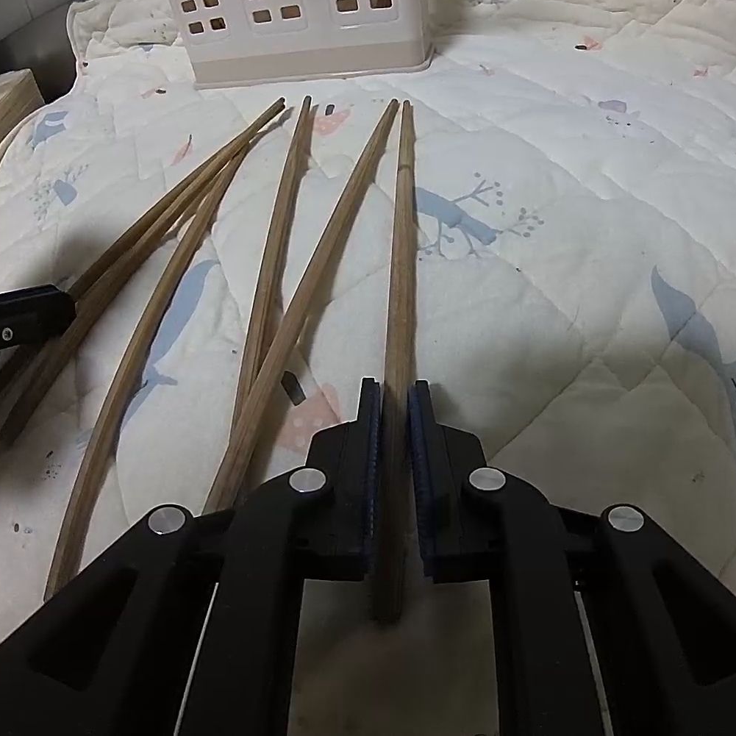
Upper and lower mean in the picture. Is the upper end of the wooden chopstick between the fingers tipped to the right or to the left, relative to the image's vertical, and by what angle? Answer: Right by 2 degrees
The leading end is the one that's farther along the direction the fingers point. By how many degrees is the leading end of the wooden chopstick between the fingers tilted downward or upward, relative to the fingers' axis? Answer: Up by 35 degrees
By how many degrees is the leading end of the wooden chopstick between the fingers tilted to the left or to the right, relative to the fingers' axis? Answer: Right by 3 degrees
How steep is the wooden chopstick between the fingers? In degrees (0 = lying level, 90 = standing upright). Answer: 1 degree
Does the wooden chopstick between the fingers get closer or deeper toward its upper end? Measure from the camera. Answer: Deeper
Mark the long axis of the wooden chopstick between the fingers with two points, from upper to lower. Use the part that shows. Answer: <407, 101> and <387, 622>
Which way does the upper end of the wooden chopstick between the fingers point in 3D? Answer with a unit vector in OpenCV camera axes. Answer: x=0.07, y=-0.87, z=0.49
